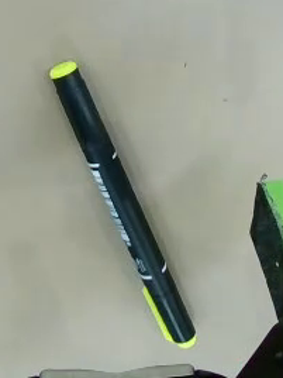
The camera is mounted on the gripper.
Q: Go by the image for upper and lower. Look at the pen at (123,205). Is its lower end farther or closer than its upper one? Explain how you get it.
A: Ends: lower (187,347); upper (61,62)
Axis, upper to lower (right, down, forward): (0.33, 0.80, 0.49)
Result: farther
